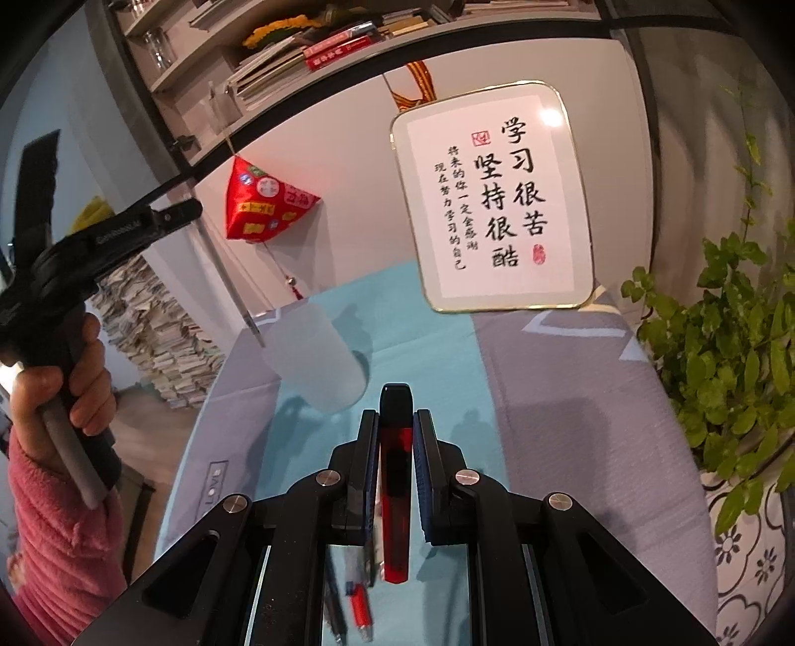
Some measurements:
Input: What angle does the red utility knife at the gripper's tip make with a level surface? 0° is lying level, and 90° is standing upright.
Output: 38°.
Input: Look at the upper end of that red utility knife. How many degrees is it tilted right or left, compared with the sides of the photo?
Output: Left by 1°.
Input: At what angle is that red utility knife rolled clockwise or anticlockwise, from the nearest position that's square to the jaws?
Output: Anticlockwise by 1°.
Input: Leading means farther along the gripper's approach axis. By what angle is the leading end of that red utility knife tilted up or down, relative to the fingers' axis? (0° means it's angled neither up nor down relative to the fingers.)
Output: Up by 70°.
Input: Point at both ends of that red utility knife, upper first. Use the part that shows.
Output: (394, 383) and (397, 584)
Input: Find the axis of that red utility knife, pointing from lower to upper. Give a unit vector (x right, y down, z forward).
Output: (-0.01, -0.99, 0.15)
